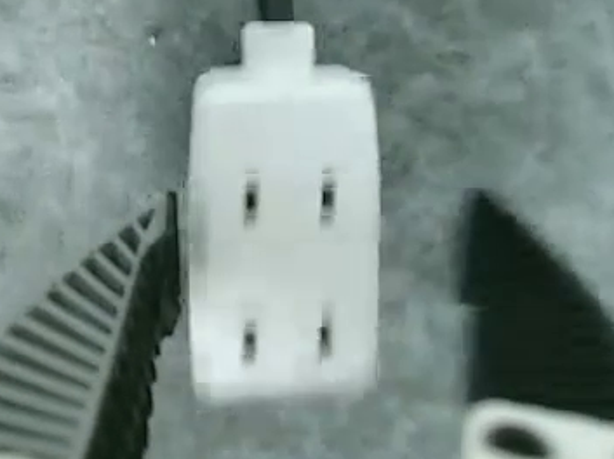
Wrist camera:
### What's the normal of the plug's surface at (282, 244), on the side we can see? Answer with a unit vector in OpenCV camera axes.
(0.17, 0.24, -0.96)

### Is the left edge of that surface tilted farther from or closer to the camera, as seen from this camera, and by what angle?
8 deg closer to the camera

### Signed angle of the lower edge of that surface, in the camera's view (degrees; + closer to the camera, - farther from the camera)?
-15

